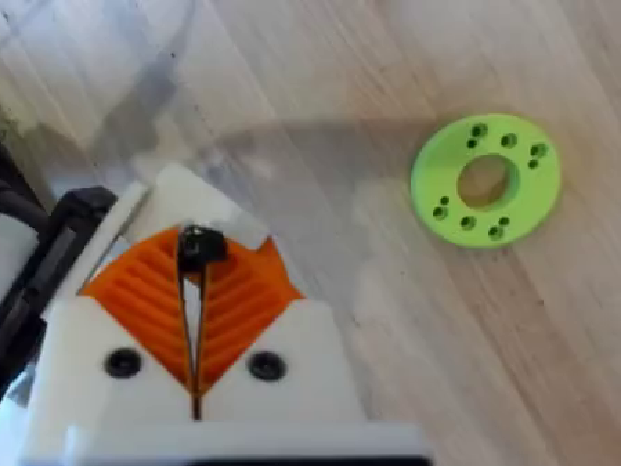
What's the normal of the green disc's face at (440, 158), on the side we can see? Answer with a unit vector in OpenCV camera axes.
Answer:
x=0.03, y=0.12, z=-0.99
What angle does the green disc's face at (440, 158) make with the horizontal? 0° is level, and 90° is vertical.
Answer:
2 deg
